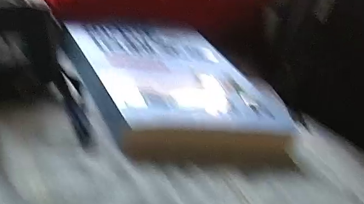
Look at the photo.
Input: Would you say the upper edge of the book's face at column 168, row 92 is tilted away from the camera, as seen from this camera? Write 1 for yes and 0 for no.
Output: 1
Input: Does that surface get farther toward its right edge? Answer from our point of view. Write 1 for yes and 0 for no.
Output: 1
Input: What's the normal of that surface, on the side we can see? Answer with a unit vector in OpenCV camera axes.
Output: (0.26, -0.86, -0.43)
